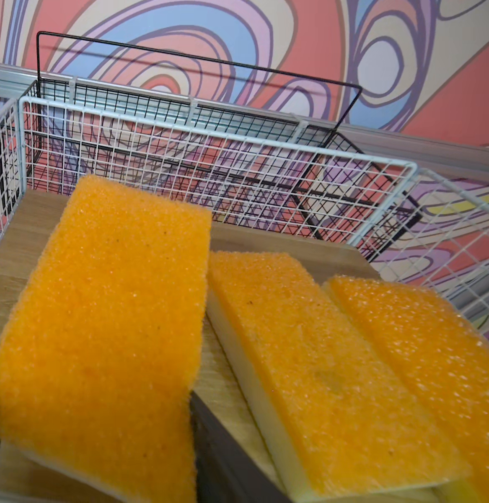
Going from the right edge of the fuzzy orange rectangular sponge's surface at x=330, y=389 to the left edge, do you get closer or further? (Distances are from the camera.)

closer

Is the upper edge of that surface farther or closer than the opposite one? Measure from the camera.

farther

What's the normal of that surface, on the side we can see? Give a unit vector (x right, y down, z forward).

[0.43, -0.73, -0.53]

